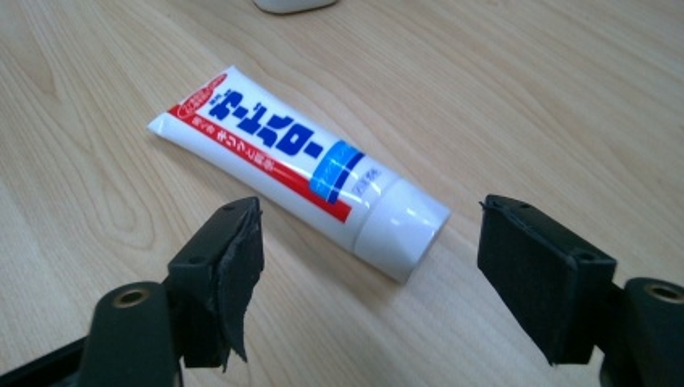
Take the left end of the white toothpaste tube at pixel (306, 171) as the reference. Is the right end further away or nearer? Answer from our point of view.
nearer
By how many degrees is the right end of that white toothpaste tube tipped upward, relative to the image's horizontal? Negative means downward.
-33
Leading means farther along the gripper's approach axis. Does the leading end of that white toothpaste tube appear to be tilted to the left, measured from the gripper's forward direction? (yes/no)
yes
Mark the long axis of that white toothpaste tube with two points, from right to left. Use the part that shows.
(428, 250) and (173, 84)
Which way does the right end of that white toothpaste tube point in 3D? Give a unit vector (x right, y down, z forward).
[0.78, 0.51, -0.37]
